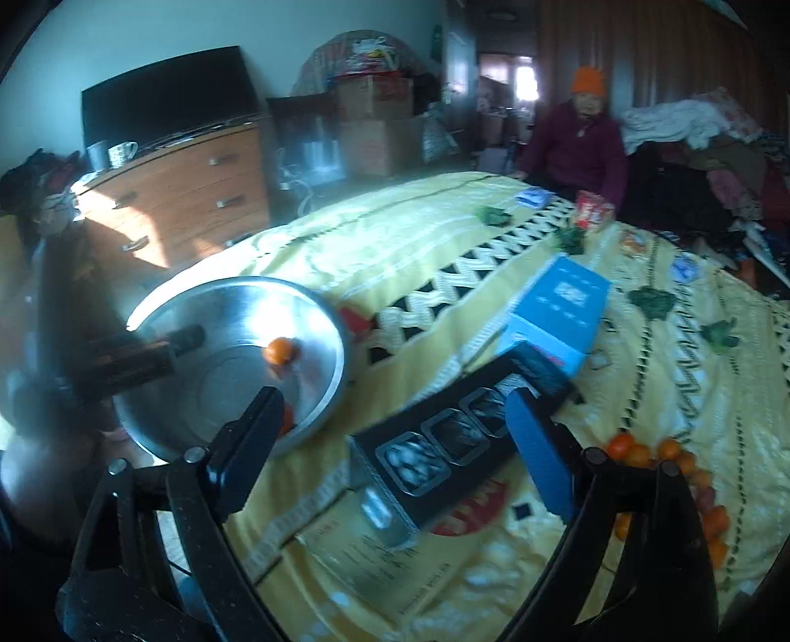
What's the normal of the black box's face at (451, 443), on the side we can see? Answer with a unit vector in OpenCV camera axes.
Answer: [0.13, -0.76, -0.64]
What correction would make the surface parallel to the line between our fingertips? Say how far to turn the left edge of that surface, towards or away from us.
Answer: turn it away from us by 7 deg
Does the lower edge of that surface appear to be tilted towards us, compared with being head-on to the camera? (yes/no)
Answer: yes
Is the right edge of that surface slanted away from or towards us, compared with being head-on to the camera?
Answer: away
